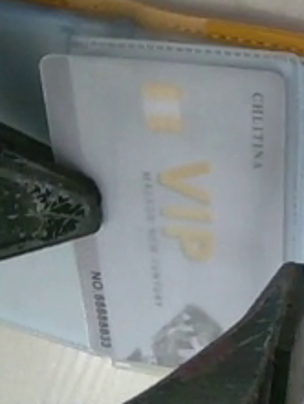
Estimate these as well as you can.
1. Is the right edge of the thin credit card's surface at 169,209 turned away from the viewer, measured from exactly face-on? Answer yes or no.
no
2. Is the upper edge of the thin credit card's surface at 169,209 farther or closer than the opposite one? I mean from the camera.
closer
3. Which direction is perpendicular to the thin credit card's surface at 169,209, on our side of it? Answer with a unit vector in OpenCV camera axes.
x=-0.55, y=0.44, z=-0.71
